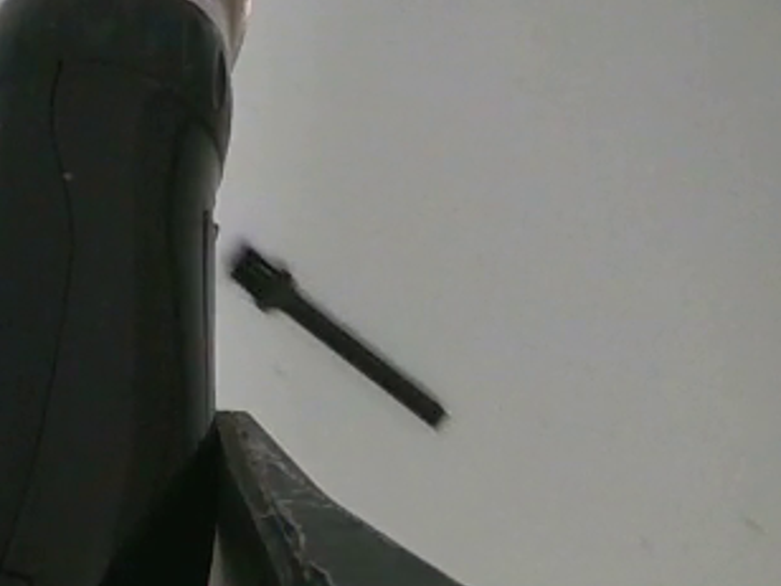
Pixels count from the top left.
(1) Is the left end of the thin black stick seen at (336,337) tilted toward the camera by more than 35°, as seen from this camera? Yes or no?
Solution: no
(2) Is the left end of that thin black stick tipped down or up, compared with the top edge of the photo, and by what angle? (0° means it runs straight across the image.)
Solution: 38° up
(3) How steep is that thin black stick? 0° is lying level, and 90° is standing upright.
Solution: 0°
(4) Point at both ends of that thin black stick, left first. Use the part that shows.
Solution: (233,255) and (444,422)
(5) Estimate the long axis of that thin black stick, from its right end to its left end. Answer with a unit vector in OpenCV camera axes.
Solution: (-0.73, -0.60, -0.32)
